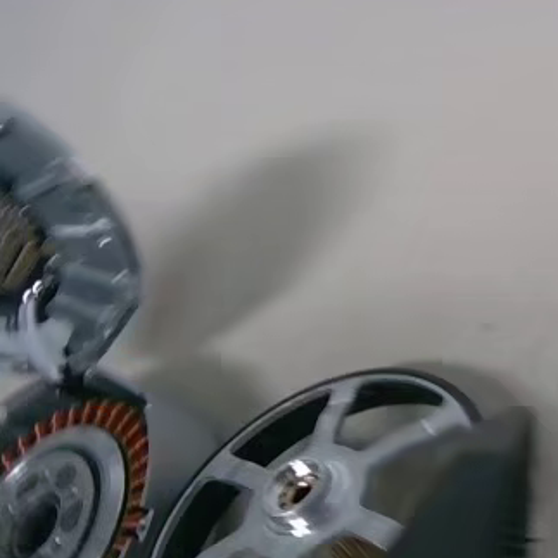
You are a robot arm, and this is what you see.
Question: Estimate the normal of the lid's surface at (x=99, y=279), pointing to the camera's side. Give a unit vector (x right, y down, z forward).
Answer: (-0.30, 0.47, -0.83)

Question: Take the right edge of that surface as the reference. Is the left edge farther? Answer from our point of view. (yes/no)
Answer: Yes

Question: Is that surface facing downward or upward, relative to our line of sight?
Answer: Downward

